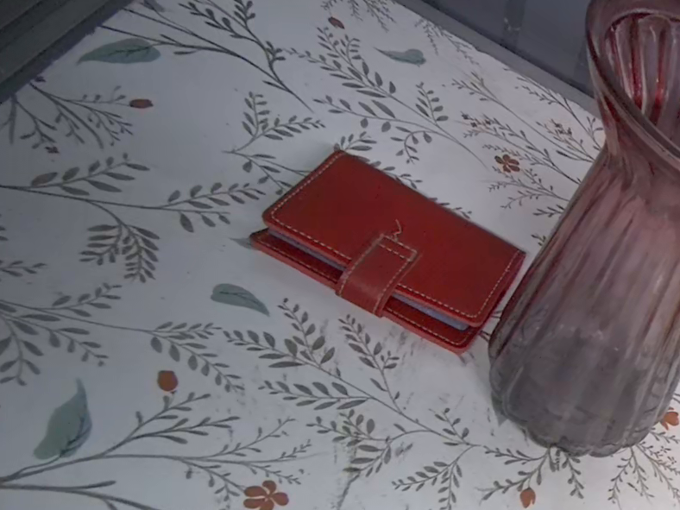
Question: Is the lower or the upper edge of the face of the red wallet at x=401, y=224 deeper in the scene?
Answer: upper

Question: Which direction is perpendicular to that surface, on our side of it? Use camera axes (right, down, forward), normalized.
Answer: (0.05, -0.64, -0.77)

